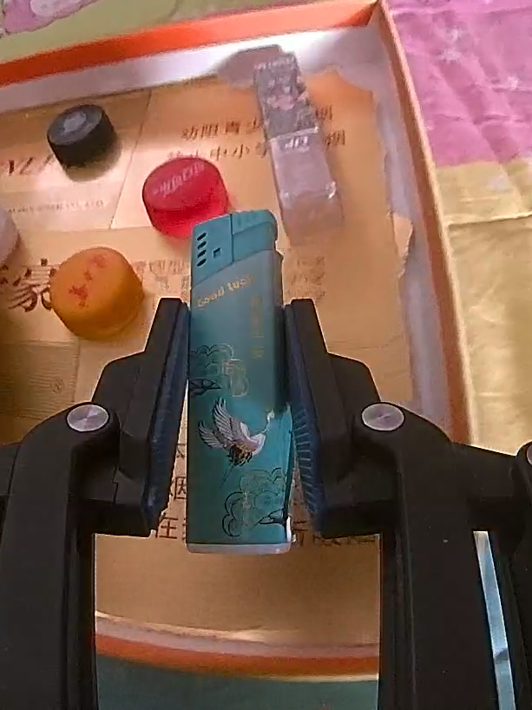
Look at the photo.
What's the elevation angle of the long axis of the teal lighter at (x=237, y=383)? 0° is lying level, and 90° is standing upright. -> 6 degrees
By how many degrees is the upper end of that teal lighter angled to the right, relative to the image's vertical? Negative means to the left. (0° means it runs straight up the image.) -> -2
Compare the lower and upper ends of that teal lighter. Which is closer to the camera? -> lower
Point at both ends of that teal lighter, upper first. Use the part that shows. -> (x=230, y=210) and (x=244, y=553)
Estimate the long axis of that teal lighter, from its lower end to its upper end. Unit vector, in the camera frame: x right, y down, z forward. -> [-0.06, -0.95, 0.30]
